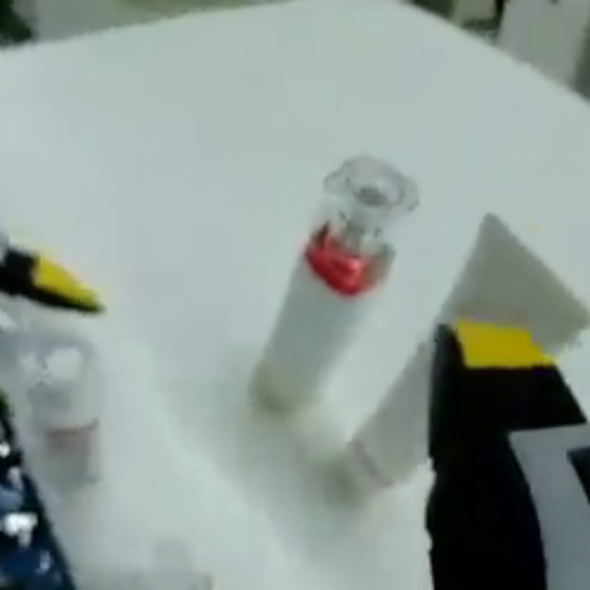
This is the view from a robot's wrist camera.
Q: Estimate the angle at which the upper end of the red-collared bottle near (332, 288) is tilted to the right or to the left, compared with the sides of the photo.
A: To the right by 23°.
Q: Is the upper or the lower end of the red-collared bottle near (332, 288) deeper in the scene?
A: The lower end.
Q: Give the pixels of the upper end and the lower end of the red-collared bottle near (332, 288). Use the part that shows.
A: (379, 161) and (275, 410)
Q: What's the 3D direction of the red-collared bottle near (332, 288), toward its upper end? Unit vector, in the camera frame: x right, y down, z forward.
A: x=0.24, y=-0.70, z=-0.68
